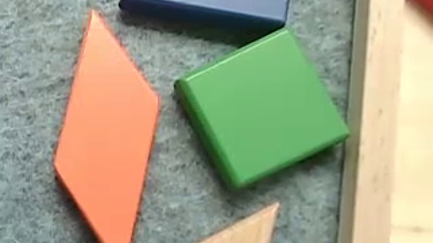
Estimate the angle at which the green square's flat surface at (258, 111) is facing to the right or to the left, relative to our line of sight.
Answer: 19 degrees right
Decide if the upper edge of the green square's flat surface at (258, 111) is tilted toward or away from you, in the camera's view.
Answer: away
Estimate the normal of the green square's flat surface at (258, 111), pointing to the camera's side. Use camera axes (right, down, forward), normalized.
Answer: [0.26, -0.23, -0.94]
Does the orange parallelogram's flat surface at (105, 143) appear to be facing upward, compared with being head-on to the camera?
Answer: yes
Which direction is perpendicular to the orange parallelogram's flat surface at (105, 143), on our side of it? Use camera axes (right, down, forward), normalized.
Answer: [0.24, -0.23, -0.94]
